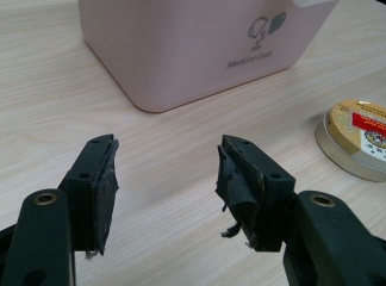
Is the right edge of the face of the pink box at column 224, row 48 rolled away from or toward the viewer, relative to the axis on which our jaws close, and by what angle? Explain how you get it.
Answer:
Normal (right, down, forward): [0.57, 0.72, -0.38]
Line between the fingertips: [0.98, 0.00, 0.18]
Result: 30 degrees away from the viewer
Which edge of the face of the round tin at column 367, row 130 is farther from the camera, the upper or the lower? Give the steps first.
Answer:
Normal (right, down, forward): [0.23, -0.62, -0.75]
Result: the upper edge
